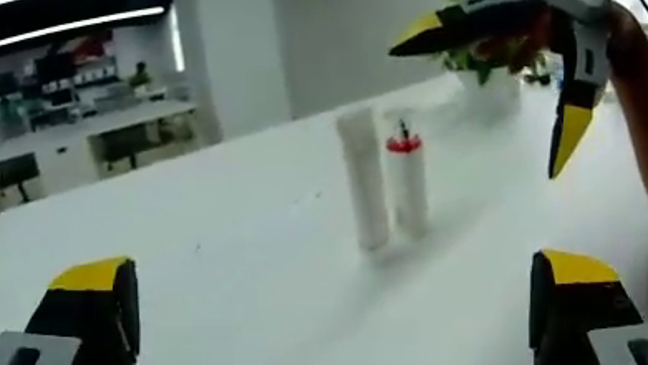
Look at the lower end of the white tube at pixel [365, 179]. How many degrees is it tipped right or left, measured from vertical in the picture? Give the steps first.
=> Ends: lower [377, 249]; upper [353, 110]
Result: 10° right.
